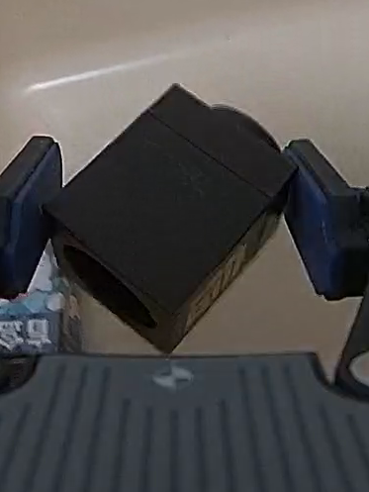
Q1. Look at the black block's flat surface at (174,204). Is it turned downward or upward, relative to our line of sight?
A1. up

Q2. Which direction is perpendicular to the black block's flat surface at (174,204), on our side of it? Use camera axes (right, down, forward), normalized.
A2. [0.00, -0.37, -0.93]

